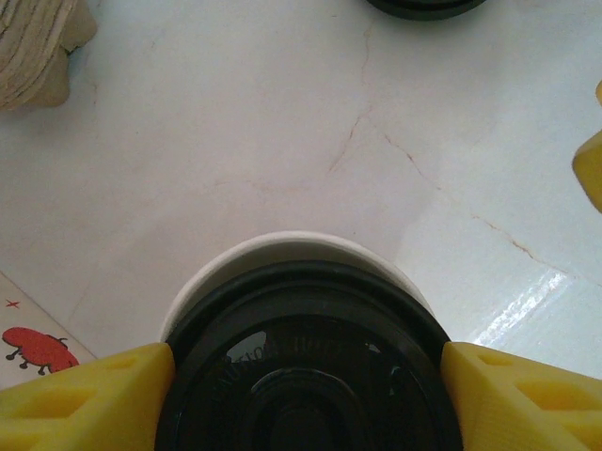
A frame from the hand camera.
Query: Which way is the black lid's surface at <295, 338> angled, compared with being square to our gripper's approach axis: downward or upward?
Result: up
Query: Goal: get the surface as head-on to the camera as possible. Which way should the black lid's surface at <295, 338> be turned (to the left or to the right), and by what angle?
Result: turn it 2° right
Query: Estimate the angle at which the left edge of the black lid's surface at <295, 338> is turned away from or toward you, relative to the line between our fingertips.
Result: 0°
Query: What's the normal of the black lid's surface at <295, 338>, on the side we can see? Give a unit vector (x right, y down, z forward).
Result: [-0.01, -0.08, -1.00]
